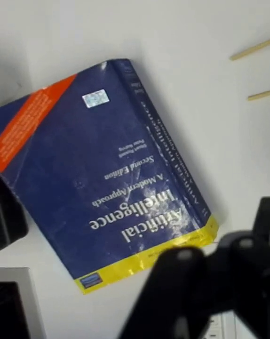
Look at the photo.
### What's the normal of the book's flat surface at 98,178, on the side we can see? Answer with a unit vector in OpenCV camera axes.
(-0.37, 0.27, -0.89)

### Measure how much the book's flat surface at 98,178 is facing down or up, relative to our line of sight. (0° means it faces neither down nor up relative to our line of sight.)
Down by 19°

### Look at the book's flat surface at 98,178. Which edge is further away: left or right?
The left edge

